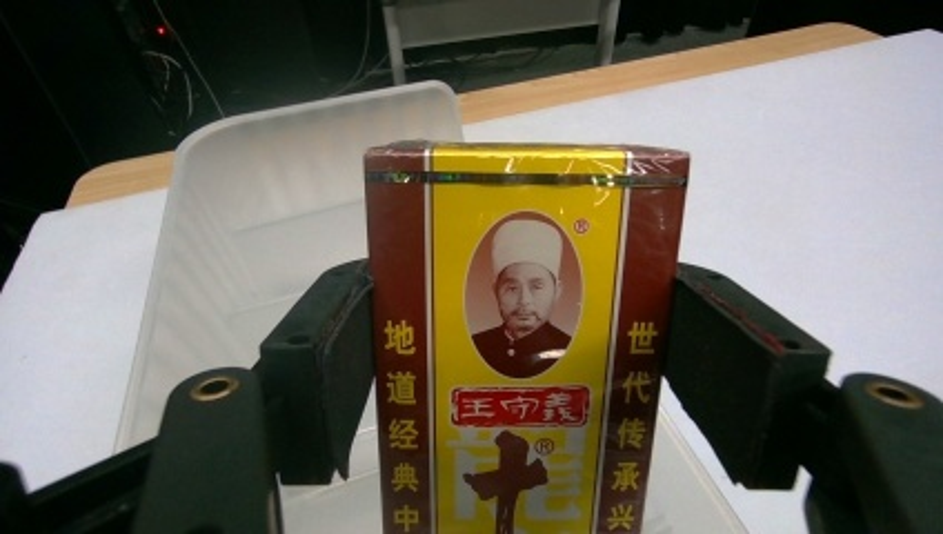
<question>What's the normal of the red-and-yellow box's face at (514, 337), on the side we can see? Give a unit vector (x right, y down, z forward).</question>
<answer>x=0.00, y=0.27, z=-0.96</answer>
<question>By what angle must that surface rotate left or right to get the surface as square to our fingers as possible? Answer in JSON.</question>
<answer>{"turn": "none", "degrees": 0}</answer>
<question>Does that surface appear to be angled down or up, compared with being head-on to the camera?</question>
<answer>Down.</answer>
